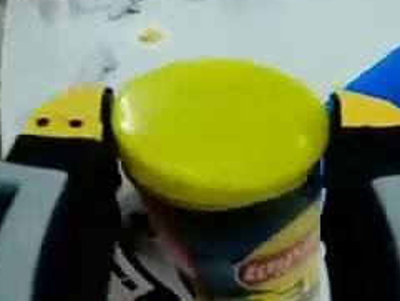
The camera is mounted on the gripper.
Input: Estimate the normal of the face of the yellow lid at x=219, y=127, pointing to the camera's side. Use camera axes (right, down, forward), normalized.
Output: [0.03, -0.62, -0.79]
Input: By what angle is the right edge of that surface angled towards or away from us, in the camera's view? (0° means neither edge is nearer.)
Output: away by 5 degrees
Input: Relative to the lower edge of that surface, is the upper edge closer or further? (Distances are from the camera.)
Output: further
